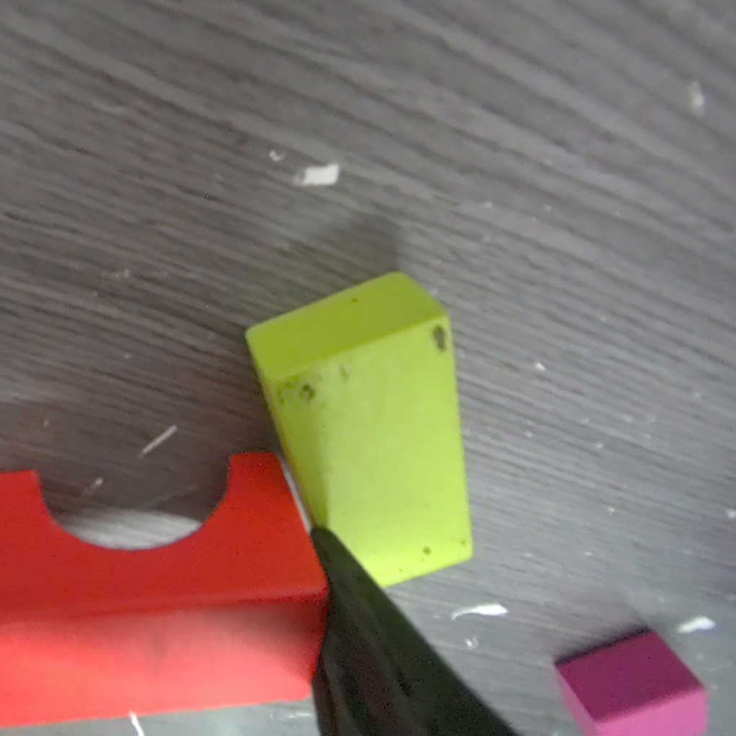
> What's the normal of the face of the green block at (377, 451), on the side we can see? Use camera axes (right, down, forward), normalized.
(0.44, 0.53, -0.72)
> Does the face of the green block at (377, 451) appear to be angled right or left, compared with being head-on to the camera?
right
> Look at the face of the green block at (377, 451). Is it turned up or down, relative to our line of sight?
down
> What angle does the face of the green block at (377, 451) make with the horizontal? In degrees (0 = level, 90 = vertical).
2°
